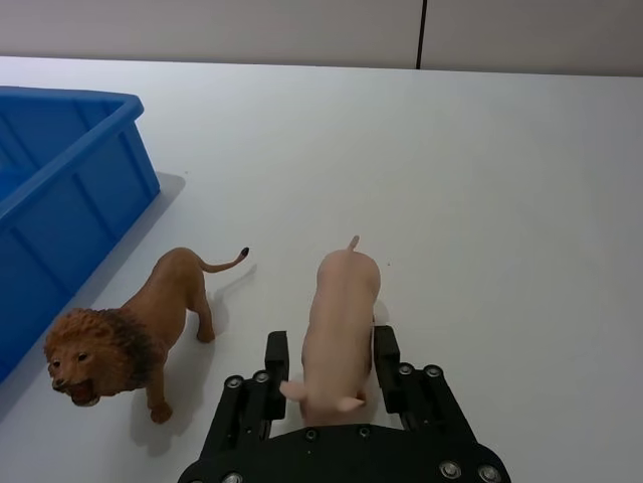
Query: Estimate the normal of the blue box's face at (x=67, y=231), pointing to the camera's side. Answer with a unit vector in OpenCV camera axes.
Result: [0.97, 0.20, -0.15]
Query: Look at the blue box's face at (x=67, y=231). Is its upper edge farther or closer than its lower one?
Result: closer
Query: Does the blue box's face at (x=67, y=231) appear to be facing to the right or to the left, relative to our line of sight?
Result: right
